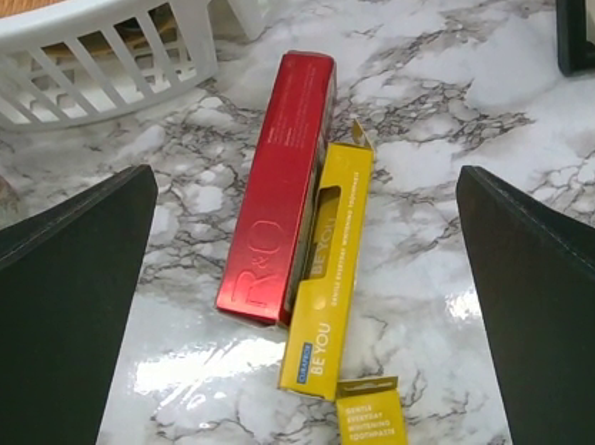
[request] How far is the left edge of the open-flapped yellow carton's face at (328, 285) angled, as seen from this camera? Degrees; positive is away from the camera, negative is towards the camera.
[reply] 1
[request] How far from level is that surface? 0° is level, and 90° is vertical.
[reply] 1°.
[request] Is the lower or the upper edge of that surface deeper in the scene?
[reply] Upper.
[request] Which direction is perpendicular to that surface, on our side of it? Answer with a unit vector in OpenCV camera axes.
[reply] [-0.07, -0.27, -0.96]
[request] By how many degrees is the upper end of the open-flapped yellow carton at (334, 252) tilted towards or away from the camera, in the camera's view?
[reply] Away by 13°.
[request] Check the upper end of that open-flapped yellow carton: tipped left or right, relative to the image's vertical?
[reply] Right.
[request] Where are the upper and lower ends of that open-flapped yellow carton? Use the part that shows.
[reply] (358, 123) and (307, 395)
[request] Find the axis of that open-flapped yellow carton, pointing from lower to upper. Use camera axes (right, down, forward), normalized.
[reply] [0.21, -0.95, 0.25]
